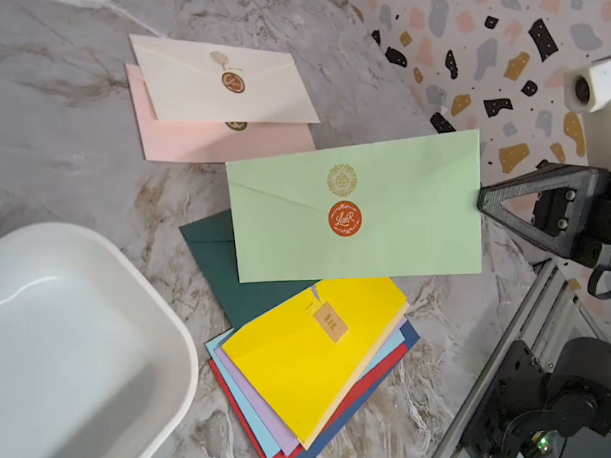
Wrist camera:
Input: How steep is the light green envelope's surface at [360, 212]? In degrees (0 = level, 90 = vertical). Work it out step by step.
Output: Normal (right, down, forward): x=-0.07, y=0.13, z=-0.99
Up: x=0.51, y=-0.42, z=-0.75
Result: 50 degrees.
